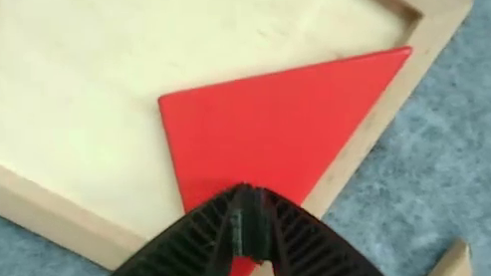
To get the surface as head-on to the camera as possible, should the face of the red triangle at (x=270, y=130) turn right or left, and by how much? Turn it right by 1°
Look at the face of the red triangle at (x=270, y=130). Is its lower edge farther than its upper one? Yes
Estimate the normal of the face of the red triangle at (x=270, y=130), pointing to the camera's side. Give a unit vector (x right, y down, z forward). x=-0.07, y=0.34, z=-0.94
